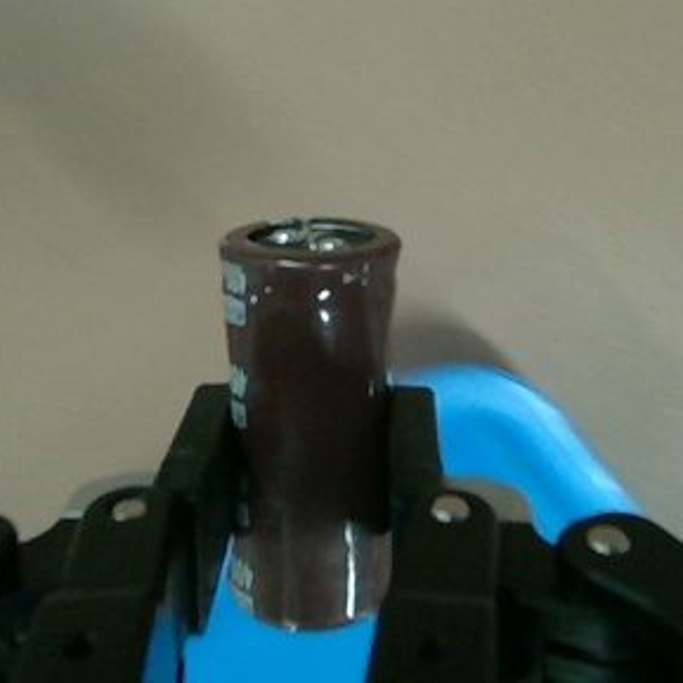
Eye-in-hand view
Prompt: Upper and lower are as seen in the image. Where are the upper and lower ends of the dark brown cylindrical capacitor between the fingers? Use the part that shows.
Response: column 298, row 220 and column 318, row 628

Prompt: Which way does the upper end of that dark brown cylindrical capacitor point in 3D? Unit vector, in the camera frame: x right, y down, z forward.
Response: (-0.04, -0.94, -0.34)

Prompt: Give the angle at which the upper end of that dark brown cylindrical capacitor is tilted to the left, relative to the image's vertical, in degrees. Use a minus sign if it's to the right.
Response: 3

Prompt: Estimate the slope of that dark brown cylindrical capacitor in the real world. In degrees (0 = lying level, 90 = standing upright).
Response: 6°

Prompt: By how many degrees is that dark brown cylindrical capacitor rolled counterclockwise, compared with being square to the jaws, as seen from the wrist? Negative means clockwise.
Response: 1

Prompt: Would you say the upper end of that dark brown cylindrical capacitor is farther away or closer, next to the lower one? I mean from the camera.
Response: Closer

